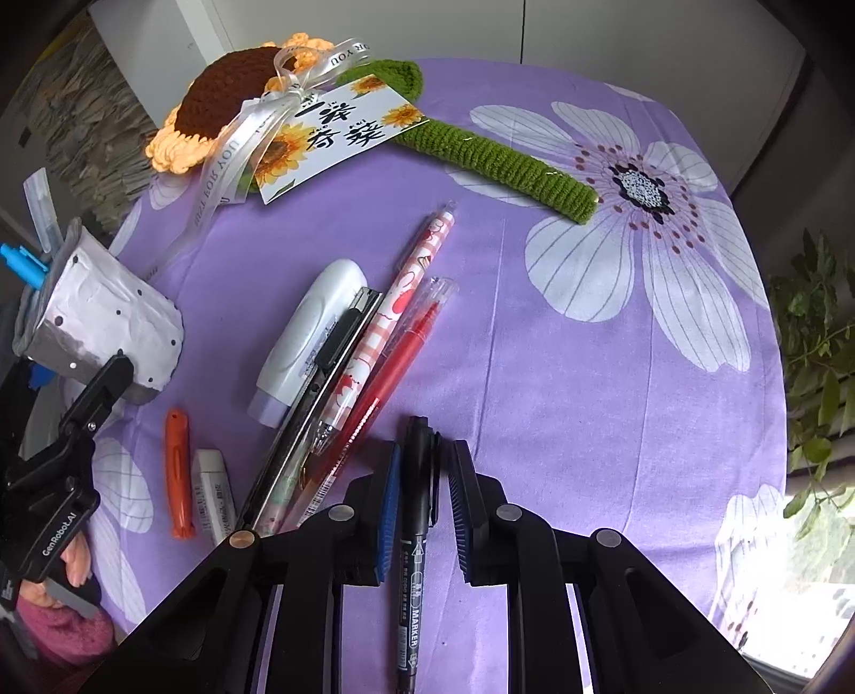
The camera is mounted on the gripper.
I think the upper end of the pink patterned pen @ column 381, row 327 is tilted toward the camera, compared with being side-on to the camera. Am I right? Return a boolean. False
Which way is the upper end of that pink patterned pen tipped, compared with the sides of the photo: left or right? Right.
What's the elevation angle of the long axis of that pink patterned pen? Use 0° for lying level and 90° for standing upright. 3°.
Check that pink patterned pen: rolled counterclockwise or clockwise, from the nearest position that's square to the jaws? Clockwise.
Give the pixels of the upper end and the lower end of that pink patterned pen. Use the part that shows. column 452, row 203 and column 316, row 454
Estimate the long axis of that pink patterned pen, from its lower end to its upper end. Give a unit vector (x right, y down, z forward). [0.40, -0.84, 0.36]
